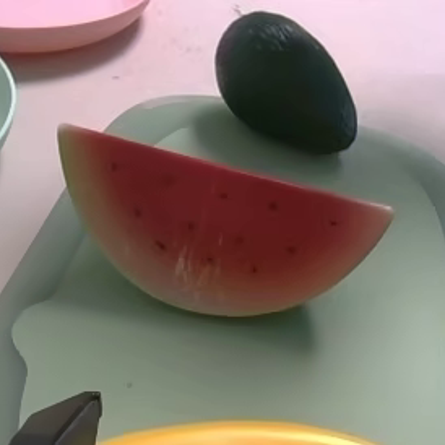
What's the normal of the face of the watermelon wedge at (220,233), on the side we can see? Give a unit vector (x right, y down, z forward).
(-0.10, 0.32, -0.94)
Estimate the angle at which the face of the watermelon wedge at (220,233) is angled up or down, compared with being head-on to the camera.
20 deg down
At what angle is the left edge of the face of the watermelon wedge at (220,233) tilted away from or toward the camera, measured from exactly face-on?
6 deg away
